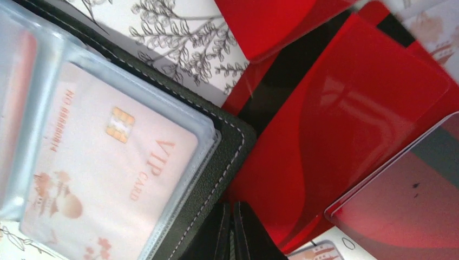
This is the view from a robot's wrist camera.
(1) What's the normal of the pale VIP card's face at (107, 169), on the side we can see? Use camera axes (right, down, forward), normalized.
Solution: x=-0.13, y=0.30, z=-0.94
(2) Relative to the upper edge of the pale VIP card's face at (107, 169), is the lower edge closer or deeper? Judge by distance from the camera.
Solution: Deeper
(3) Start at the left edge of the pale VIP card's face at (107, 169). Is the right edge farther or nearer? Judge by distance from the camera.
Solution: Nearer
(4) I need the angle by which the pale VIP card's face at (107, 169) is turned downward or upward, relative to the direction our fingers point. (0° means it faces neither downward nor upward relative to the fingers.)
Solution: Upward by 7°
